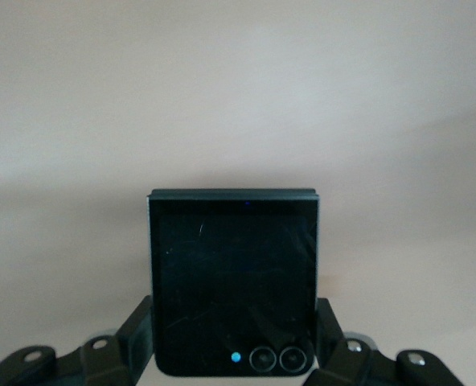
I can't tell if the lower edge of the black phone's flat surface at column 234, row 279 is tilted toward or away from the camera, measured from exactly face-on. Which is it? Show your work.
Normal (right, down, forward): [-0.11, 0.10, -0.99]
Result: Away from the camera

